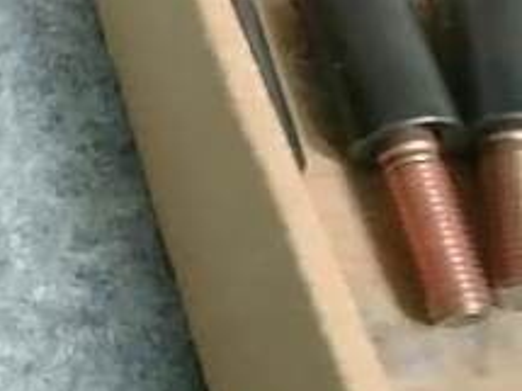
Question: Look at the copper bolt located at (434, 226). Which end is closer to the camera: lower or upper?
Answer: the lower end

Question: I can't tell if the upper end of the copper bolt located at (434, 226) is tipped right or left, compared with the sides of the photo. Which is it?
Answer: left

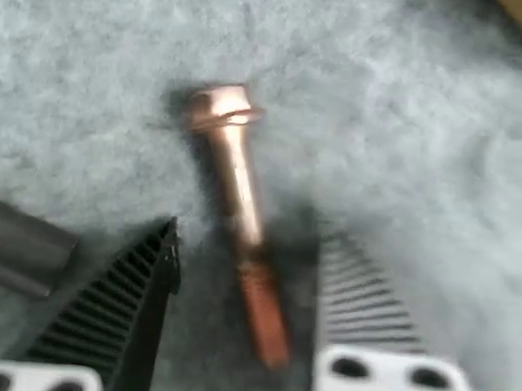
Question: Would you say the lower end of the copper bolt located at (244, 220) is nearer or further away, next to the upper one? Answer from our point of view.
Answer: further away

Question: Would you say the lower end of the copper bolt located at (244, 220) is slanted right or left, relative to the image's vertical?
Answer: right

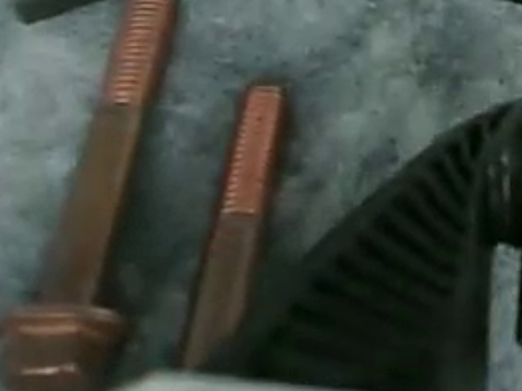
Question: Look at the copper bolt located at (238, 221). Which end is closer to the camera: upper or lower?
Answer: the lower end

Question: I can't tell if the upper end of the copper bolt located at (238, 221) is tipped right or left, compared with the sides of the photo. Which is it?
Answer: right

